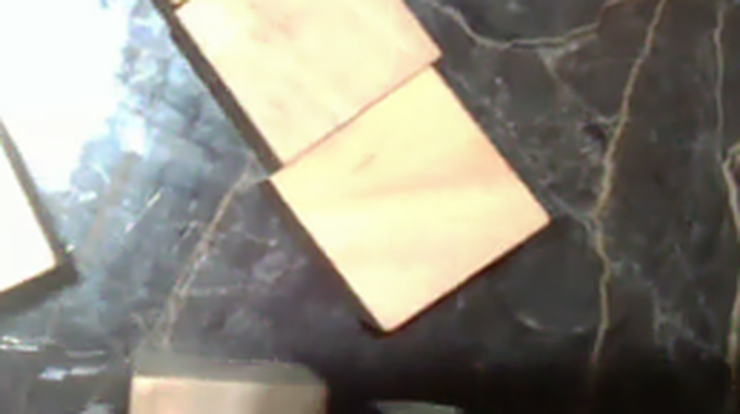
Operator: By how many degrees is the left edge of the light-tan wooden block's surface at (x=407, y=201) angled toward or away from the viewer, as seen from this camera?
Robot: Toward the viewer by 11 degrees.
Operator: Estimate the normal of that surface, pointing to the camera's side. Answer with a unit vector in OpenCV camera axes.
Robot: x=0.17, y=0.00, z=-0.99
